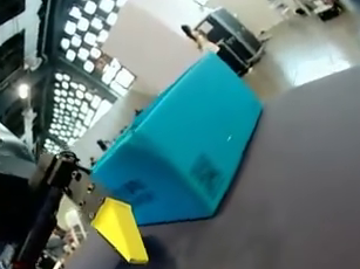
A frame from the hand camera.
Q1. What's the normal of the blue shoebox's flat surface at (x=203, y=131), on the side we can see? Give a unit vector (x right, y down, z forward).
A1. (0.59, -0.37, -0.71)

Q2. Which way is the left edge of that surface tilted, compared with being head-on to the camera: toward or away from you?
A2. toward

